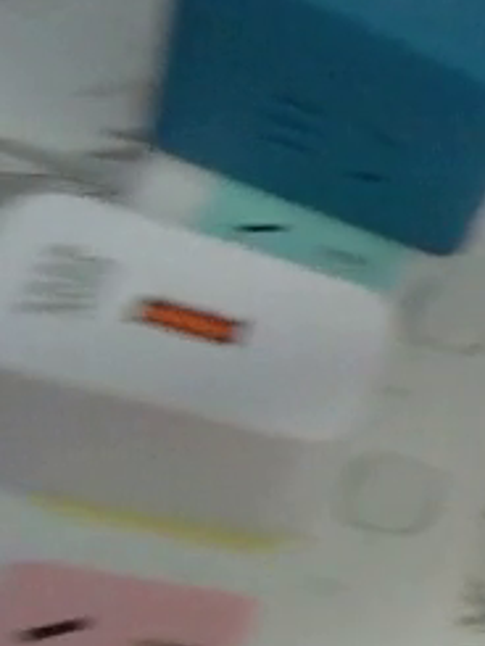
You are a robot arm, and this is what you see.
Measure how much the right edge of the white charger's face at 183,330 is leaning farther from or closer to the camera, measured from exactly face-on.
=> farther from the camera by 6 deg
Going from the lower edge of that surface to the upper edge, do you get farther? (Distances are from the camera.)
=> yes
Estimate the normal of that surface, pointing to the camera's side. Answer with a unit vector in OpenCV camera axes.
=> [0.13, -0.40, -0.91]
